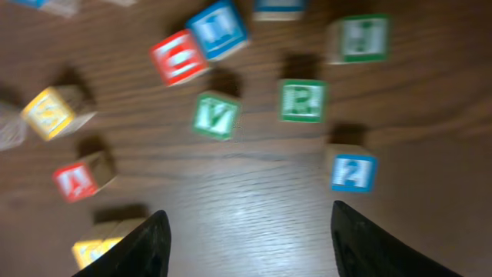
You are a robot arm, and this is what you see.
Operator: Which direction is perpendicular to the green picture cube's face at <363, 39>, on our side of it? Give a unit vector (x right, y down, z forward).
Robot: (-0.06, 0.24, -0.97)
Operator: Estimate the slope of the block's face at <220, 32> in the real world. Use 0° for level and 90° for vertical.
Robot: 0°
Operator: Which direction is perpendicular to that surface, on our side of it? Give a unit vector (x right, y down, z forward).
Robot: (-0.05, 0.26, -0.96)
